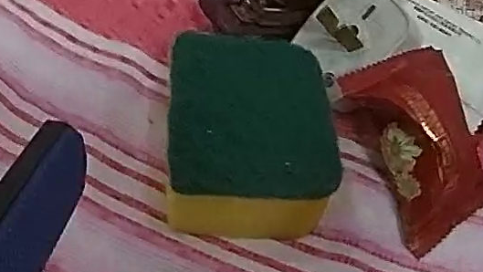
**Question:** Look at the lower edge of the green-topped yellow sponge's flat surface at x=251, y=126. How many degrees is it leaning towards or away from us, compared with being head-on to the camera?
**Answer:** Towards by 38°

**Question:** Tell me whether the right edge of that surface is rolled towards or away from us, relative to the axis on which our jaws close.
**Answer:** Away

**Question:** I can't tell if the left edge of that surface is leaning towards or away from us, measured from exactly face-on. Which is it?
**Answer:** Towards

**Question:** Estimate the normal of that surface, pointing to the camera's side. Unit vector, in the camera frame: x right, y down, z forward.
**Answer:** [0.18, -0.58, -0.79]

